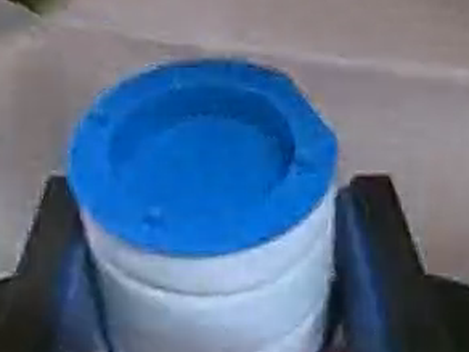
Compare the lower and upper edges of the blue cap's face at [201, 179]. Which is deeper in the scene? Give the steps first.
Normal (right, down, forward): [-0.04, -0.67, -0.74]
Result: the upper edge
